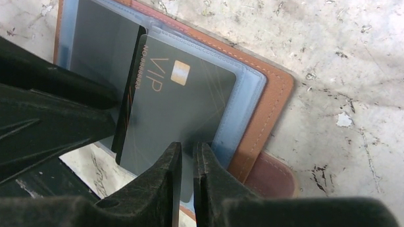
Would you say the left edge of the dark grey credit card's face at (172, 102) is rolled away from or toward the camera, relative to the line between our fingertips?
Away.
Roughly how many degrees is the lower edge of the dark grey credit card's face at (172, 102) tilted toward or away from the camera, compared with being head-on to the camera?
Away by 14 degrees.
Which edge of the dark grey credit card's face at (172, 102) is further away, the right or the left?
Left.
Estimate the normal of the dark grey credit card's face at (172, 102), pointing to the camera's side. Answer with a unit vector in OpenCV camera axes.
[-0.47, 0.23, -0.85]
